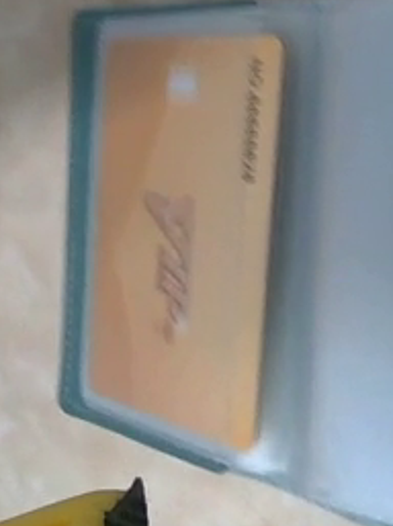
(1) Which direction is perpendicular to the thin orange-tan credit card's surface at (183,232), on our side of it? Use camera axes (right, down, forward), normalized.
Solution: x=-0.69, y=0.08, z=-0.72
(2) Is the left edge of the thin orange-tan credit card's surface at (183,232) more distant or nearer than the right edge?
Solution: more distant
